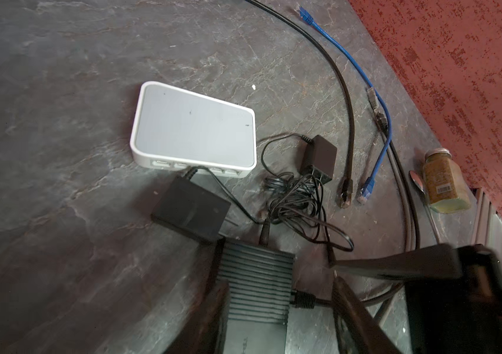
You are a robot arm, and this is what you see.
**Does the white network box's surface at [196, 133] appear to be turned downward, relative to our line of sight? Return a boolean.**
false

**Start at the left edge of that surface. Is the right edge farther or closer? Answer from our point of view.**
farther

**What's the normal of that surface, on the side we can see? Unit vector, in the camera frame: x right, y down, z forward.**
x=0.35, y=-0.36, z=-0.86

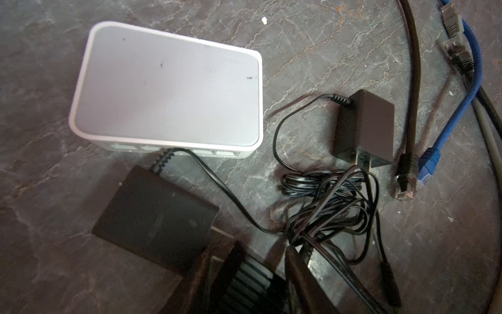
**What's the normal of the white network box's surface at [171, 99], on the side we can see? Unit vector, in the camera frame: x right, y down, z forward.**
x=0.24, y=-0.22, z=-0.94

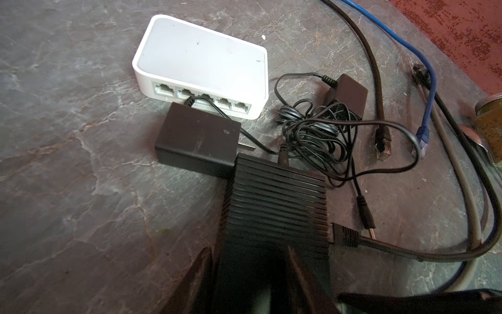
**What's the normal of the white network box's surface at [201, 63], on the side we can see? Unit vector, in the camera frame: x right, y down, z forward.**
x=0.30, y=-0.42, z=-0.86

